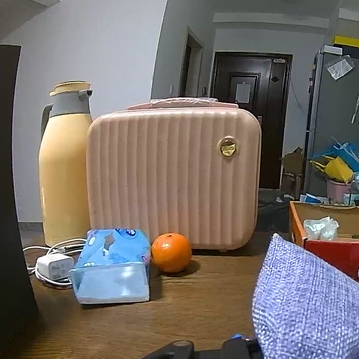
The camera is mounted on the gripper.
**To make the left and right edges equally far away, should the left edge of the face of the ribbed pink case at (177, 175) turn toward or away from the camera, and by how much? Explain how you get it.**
Normal (right, down, forward): [-0.24, 0.16, -0.96]
Result: Turn it 15 deg toward the camera.

